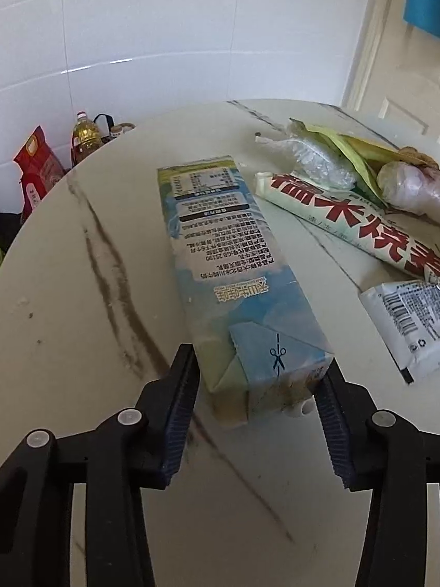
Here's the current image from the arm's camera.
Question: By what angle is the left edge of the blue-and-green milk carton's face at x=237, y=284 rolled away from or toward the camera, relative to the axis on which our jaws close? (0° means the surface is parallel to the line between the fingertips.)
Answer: 2 degrees away from the camera.

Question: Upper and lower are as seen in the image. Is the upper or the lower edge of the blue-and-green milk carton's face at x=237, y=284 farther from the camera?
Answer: The upper edge.

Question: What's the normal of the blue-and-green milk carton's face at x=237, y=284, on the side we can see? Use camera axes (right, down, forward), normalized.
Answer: (-0.10, -0.57, -0.82)

